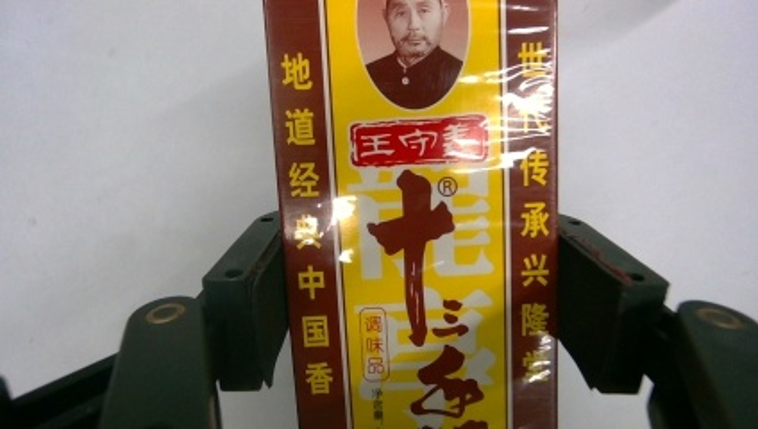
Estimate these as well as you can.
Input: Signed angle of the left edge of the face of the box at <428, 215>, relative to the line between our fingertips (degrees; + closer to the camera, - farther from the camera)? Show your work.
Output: Normal (right, down, forward): x=0.01, y=0.11, z=-0.99
Line between the fingertips: x=1.00, y=0.00, z=0.00
Result: 1
